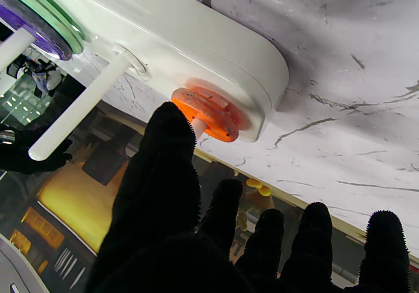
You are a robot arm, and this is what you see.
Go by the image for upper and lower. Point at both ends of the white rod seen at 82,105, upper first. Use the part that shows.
126,57 and 34,159
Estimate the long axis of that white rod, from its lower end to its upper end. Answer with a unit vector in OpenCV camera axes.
[0.56, -0.81, 0.16]
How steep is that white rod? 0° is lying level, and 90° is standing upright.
89°
